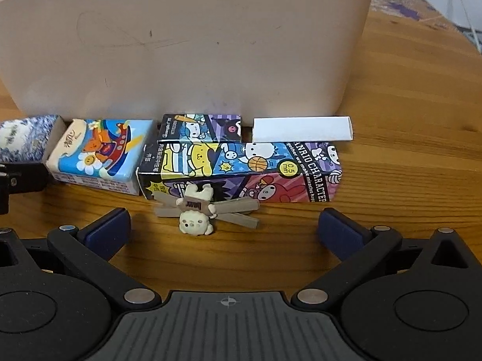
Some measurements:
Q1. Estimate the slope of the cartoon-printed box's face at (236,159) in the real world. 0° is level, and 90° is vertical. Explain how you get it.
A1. Normal (right, down, forward): x=0.01, y=-0.58, z=-0.81
Up: x=0.01, y=-0.60, z=-0.80
Result: 1 degree.

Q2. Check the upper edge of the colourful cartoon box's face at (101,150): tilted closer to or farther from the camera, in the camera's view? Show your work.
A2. Normal (right, down, forward): x=0.01, y=-0.59, z=-0.80
Result: Farther.

